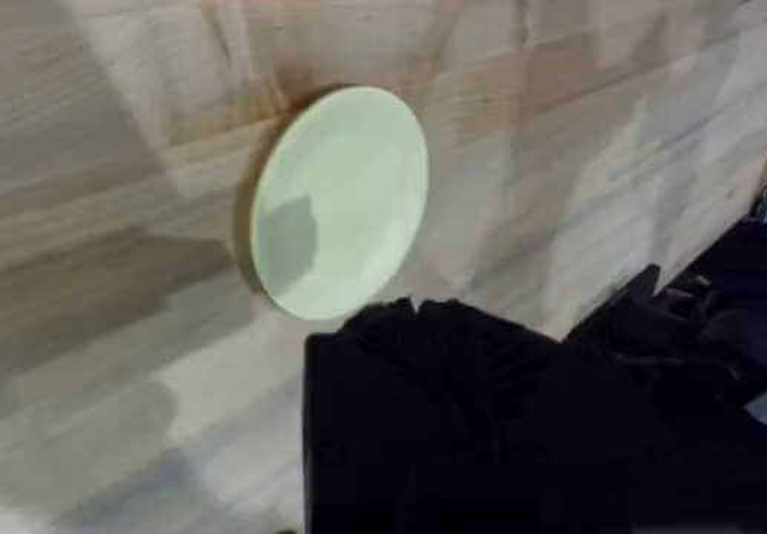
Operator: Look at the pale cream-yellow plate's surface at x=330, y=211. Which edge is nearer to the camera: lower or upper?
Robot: the upper edge
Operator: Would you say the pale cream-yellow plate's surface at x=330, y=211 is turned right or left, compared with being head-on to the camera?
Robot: right
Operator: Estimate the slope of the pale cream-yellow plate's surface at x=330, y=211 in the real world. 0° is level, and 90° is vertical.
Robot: 2 degrees
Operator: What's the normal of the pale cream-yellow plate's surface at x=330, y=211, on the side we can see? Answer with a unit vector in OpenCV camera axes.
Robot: (0.72, 0.37, -0.58)
